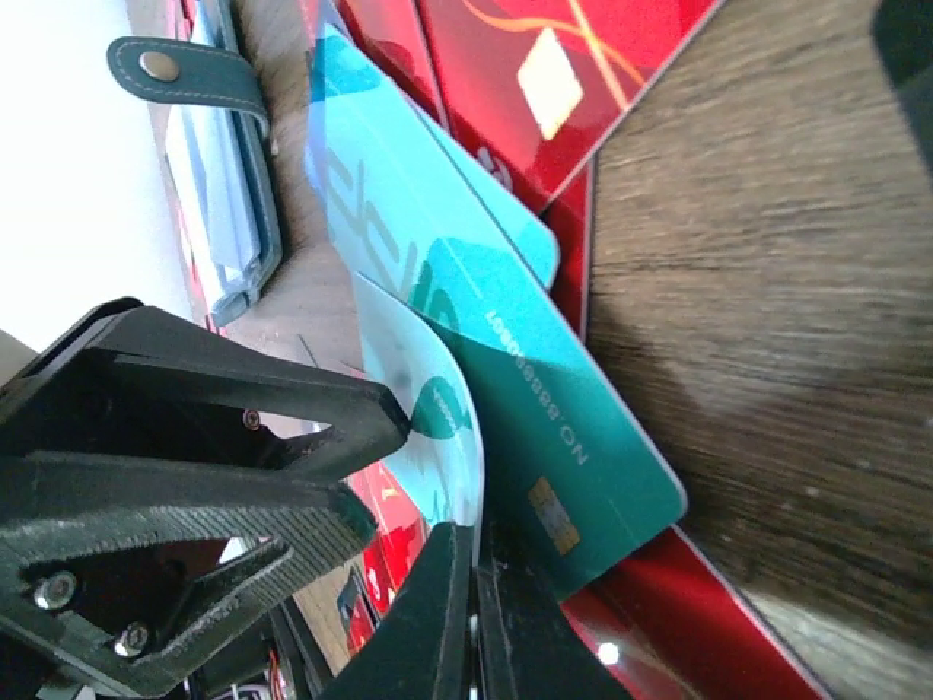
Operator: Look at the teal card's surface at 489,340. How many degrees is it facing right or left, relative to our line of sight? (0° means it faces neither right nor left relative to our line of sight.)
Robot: 58° left.
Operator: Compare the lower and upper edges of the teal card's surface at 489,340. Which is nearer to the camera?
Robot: Upper.
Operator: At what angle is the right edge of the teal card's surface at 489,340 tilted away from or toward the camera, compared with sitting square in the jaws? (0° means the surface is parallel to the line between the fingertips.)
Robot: 58° toward.
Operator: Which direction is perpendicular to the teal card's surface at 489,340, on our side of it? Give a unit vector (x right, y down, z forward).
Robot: (-0.85, 0.20, -0.48)
